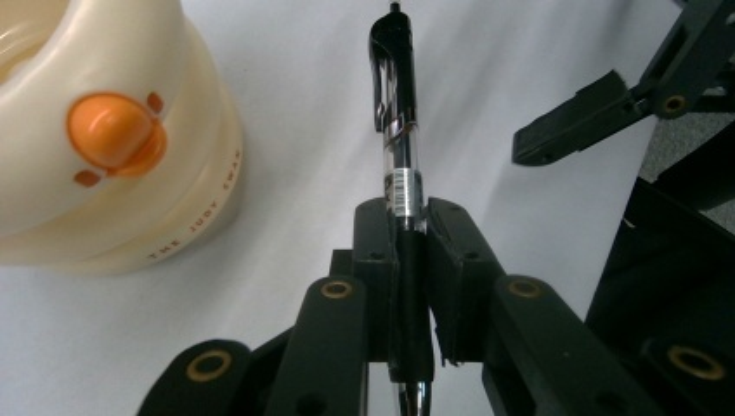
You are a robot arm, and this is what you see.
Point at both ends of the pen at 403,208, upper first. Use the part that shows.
390,2 and 416,415
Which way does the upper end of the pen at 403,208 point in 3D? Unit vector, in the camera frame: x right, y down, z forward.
x=-0.02, y=-0.93, z=0.38
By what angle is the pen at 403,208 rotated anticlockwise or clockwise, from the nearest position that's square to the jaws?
2° anticlockwise
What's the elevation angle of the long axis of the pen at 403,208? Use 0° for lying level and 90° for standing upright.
8°
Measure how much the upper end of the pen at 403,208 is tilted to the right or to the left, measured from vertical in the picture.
4° to the left
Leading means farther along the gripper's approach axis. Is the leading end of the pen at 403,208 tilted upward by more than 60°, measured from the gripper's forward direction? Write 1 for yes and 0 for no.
0
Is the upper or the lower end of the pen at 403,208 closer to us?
the lower end
